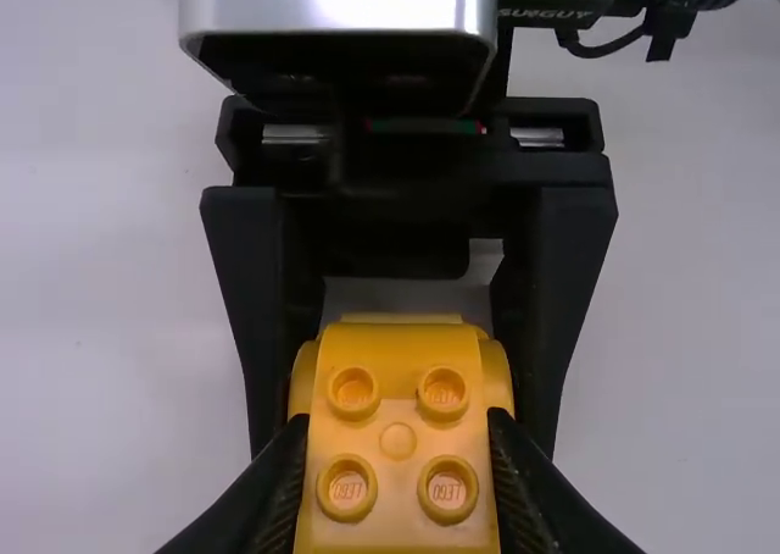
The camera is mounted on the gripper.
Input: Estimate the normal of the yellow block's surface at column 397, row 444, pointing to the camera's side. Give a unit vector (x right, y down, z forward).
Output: [0.02, -0.52, -0.85]
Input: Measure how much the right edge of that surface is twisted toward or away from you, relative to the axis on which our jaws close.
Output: 3 degrees away from me.
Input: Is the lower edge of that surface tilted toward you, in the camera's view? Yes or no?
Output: Yes.
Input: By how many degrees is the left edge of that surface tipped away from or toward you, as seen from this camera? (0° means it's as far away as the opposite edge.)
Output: 2 degrees toward me.
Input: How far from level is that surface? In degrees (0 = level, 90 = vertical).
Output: 6 degrees.
